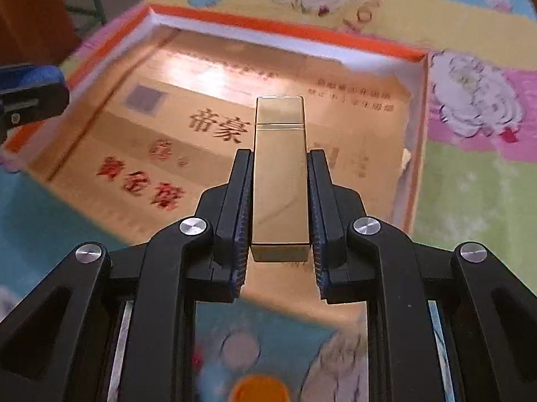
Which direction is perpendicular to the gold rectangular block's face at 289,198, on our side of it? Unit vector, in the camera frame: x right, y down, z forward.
(-0.12, -0.53, -0.84)
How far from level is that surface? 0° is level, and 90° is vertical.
6°.
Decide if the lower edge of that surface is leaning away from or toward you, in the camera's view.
Toward me.
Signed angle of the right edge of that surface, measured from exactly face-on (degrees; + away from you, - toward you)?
-5
